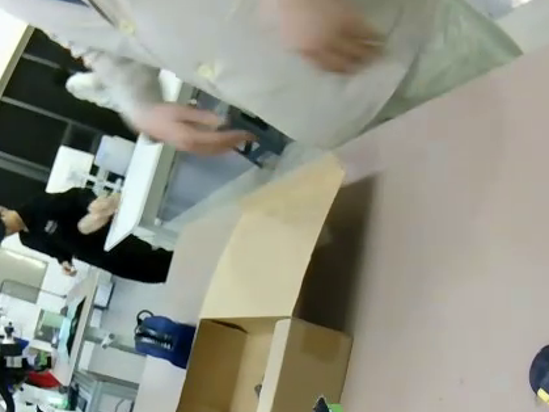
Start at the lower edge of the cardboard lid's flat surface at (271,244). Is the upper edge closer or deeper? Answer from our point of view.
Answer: deeper
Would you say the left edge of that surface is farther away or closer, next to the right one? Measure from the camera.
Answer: farther away
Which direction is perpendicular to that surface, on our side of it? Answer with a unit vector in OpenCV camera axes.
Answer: [-0.79, -0.48, -0.39]
